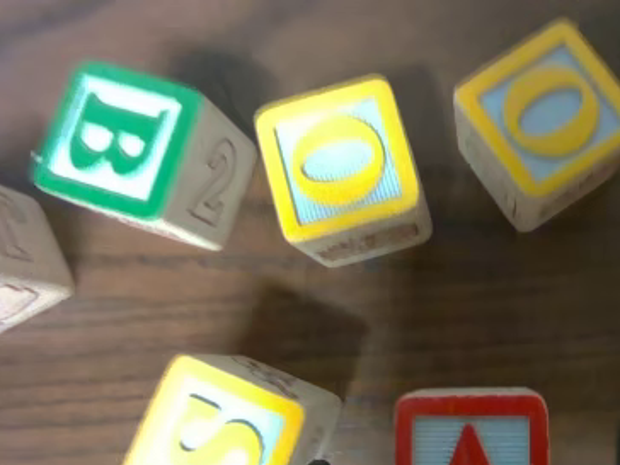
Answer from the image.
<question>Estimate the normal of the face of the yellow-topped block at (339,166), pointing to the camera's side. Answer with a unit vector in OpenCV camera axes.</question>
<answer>x=-0.29, y=-0.22, z=-0.93</answer>
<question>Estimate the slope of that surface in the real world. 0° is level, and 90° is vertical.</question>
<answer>1 degree.</answer>
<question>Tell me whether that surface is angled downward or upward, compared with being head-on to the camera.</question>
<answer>Up.</answer>
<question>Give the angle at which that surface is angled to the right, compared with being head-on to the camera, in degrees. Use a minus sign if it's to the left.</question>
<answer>-14</answer>
